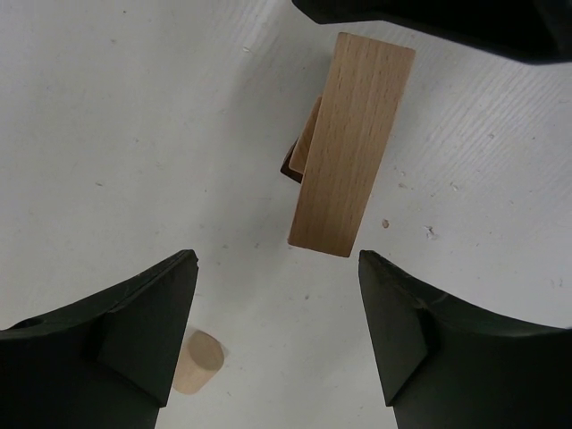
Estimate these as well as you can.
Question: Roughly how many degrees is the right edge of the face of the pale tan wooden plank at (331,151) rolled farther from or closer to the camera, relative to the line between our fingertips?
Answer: closer by 4°

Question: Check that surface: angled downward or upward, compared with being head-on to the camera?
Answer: down

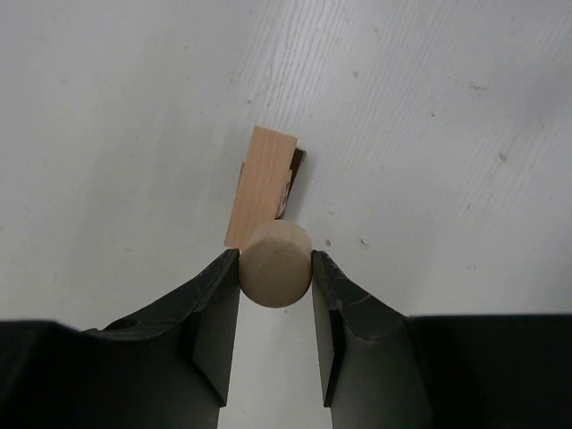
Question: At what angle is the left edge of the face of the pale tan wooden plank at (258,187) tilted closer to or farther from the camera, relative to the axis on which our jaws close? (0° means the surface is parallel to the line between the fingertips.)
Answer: farther by 6°

